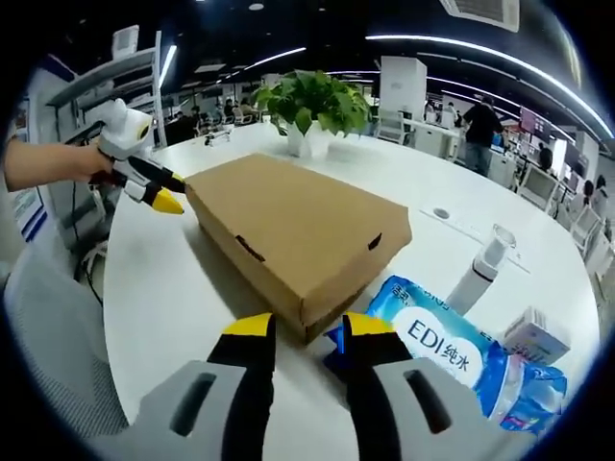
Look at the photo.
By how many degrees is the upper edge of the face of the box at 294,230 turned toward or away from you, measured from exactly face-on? 53° away
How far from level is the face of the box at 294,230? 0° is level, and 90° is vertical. 1°
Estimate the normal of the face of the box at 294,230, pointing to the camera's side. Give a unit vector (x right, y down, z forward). x=-0.03, y=-0.79, z=-0.61
